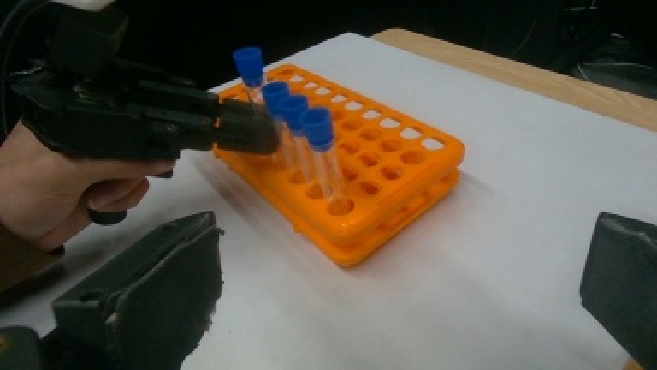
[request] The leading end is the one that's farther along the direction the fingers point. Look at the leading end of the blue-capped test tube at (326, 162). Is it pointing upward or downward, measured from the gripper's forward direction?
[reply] downward
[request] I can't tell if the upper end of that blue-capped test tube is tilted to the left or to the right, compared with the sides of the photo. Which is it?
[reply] to the left
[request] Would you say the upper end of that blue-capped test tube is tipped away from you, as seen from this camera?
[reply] no
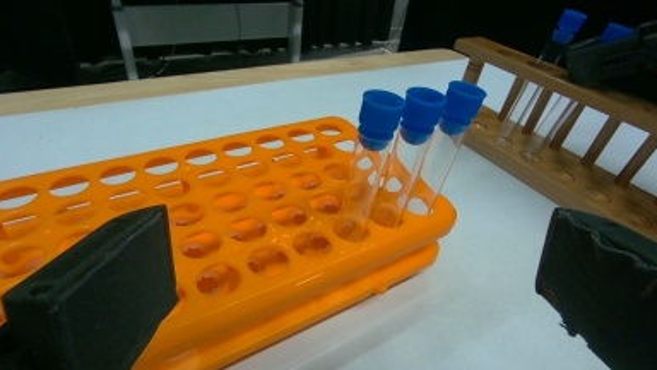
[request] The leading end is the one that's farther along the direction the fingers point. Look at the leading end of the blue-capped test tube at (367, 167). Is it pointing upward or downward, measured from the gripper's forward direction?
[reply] downward
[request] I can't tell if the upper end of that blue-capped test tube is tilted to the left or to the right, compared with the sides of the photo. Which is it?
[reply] to the right
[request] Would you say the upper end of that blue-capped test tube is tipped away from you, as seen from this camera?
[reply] no
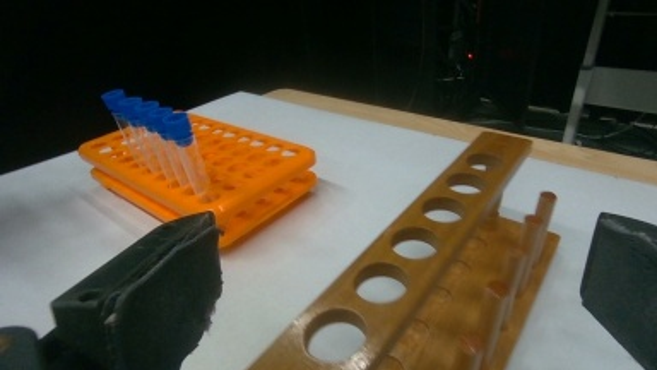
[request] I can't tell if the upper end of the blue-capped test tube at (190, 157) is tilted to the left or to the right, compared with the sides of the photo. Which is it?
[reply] to the left
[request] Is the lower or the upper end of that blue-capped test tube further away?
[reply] the lower end
